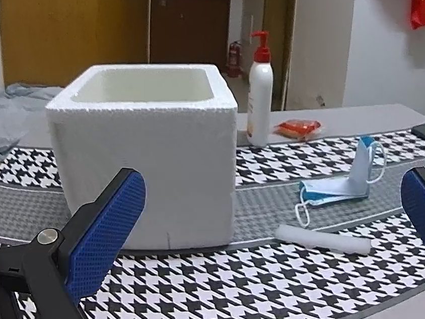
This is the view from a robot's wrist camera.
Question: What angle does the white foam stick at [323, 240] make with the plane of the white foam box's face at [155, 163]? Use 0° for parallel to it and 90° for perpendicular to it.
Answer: 32 degrees

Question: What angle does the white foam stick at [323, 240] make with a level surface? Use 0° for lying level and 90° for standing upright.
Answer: 1 degree

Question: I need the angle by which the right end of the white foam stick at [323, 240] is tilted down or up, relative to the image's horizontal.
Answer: down by 10 degrees

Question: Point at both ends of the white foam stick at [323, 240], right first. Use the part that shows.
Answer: [371, 247] and [275, 231]

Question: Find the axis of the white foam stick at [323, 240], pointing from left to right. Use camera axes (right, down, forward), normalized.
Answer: (0.90, 0.22, -0.37)

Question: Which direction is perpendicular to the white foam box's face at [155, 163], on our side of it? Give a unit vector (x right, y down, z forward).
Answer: (0.12, 0.48, -0.87)

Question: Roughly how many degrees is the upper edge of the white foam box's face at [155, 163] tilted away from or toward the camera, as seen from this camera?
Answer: toward by 30 degrees

